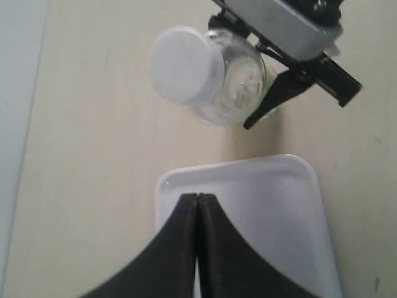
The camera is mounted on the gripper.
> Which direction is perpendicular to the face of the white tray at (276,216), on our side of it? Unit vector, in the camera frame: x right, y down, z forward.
[-0.31, -0.20, -0.93]
